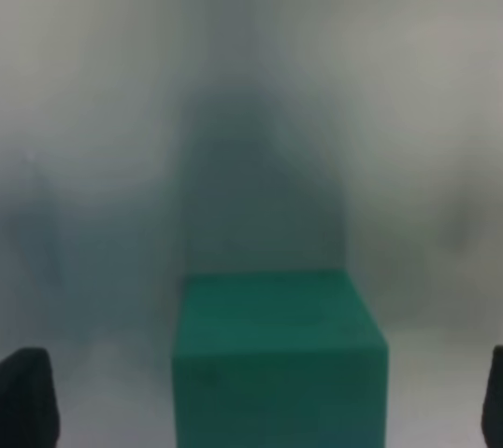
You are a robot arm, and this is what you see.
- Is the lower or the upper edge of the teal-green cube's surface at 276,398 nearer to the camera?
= upper
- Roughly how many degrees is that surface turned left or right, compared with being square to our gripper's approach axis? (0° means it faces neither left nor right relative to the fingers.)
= 3° right
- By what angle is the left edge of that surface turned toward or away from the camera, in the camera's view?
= 5° toward
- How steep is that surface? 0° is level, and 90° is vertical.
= 4°
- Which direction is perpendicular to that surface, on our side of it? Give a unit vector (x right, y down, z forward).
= x=0.04, y=0.20, z=-0.98
